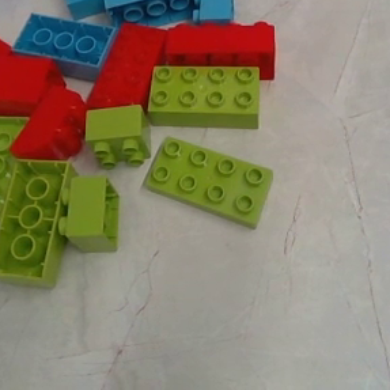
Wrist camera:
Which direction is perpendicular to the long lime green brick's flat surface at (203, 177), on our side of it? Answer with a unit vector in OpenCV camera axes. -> x=-0.10, y=-0.32, z=-0.94
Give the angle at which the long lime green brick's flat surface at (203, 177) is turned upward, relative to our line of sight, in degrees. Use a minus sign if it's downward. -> 21
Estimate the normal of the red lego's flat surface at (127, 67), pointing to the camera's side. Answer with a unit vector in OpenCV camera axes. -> x=-0.09, y=-0.33, z=-0.94
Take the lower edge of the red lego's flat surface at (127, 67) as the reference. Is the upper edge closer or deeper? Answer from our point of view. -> deeper
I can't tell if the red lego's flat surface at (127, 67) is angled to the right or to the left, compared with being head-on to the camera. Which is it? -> to the left
